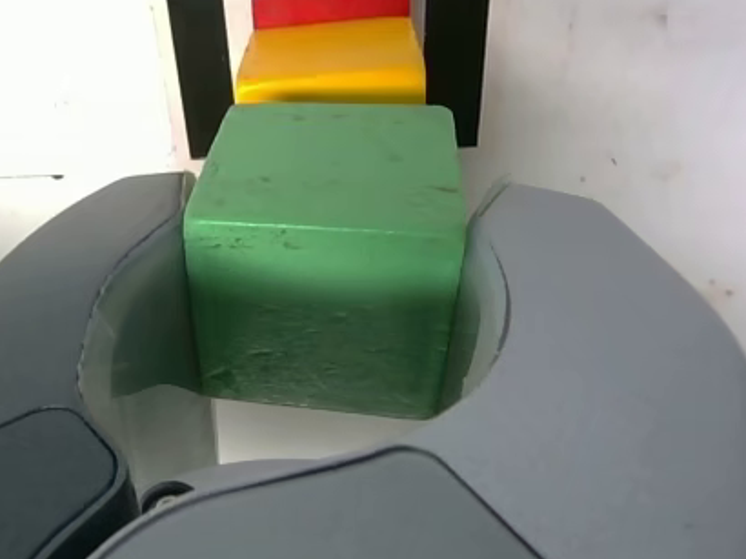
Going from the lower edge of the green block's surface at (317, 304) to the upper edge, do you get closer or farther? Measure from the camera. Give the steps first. Normal (right, down, forward): (-0.02, 0.59, -0.81)
Result: closer
